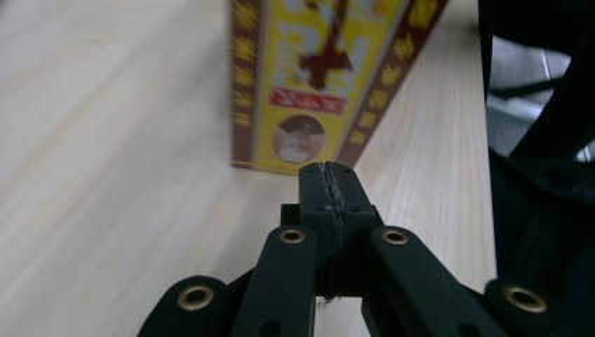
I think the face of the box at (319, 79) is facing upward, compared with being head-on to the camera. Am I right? No
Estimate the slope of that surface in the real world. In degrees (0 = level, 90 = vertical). 88 degrees
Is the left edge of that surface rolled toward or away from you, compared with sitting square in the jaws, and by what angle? Away from me by 4 degrees
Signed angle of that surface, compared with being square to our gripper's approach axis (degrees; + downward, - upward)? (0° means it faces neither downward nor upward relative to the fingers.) 36
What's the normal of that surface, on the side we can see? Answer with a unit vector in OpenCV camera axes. (-0.08, 0.81, -0.58)
